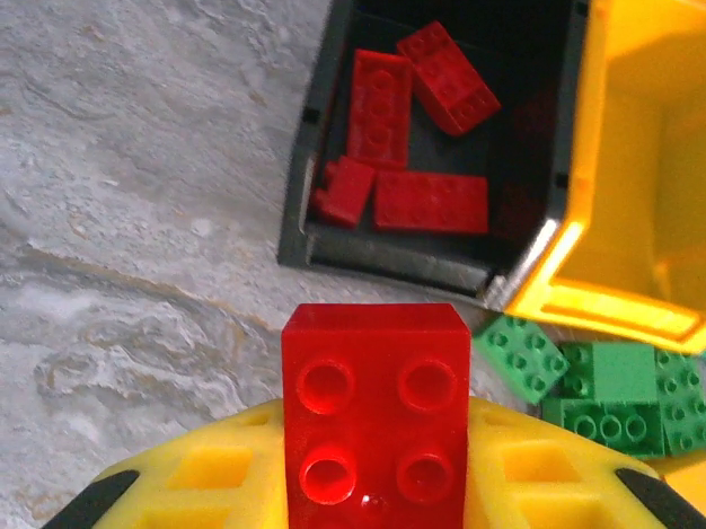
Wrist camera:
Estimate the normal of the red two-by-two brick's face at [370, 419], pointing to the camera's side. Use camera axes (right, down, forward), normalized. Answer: x=-0.03, y=0.08, z=-1.00
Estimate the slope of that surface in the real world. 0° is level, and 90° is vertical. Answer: 15°
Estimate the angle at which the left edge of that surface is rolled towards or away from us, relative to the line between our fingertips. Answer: towards us by 1°
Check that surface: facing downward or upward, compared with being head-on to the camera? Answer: downward
